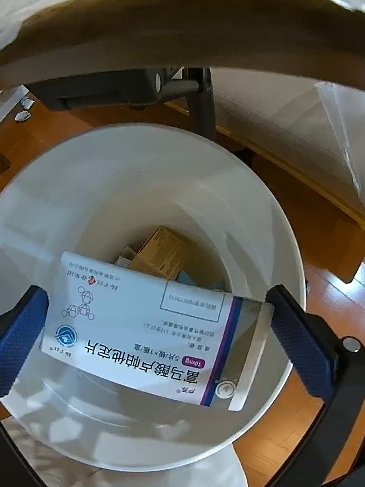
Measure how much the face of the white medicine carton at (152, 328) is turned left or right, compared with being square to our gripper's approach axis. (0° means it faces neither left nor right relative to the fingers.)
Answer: Left by 8 degrees
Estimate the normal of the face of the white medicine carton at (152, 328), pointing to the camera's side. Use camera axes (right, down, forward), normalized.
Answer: (-0.04, -0.21, -0.98)
